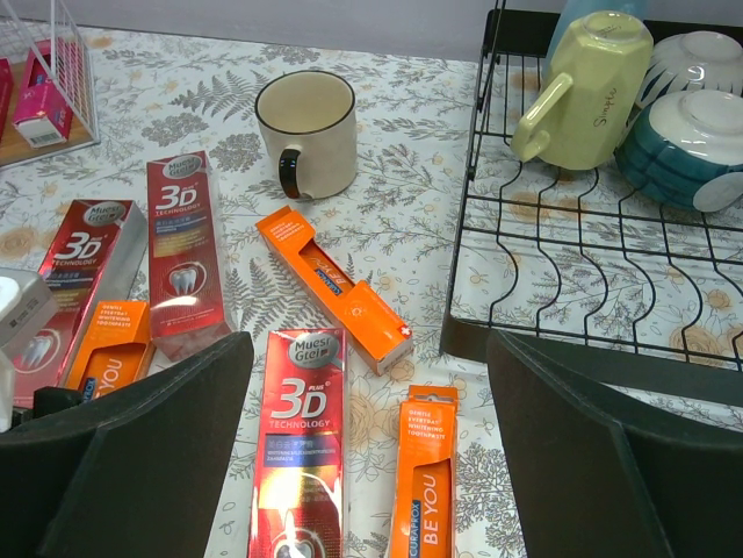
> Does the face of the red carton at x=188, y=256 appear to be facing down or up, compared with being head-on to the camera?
up
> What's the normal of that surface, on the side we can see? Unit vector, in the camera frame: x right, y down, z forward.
(-0.04, -0.55, -0.83)
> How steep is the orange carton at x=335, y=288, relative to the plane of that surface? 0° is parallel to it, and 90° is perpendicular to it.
2°
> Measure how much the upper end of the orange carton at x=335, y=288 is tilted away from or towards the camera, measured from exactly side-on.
away by 32°
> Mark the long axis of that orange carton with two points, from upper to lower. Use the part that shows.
x=265, y=216 and x=403, y=359
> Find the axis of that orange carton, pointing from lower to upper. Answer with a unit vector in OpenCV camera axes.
(-0.64, -0.61, 0.47)
